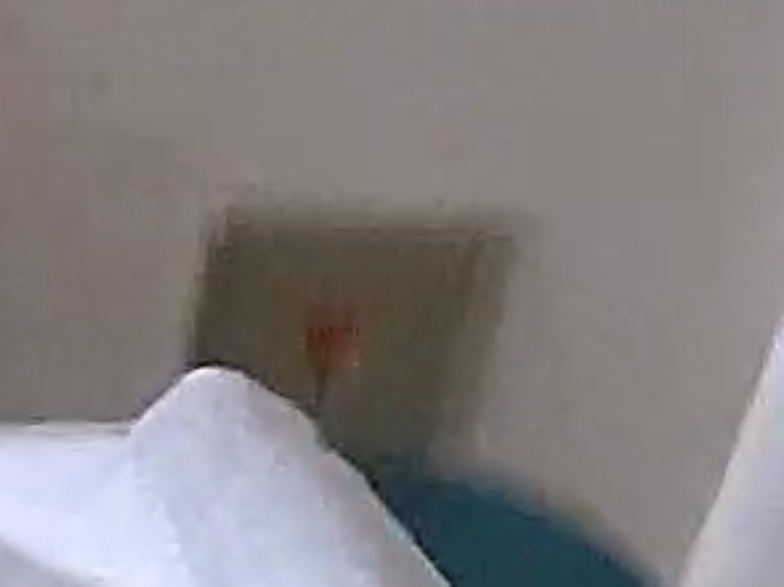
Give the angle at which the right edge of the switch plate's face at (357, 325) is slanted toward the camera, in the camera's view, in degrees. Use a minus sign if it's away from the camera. -18
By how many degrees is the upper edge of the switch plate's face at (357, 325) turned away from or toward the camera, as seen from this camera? toward by 36°
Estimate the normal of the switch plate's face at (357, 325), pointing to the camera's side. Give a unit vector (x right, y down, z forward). x=0.27, y=0.55, z=-0.79
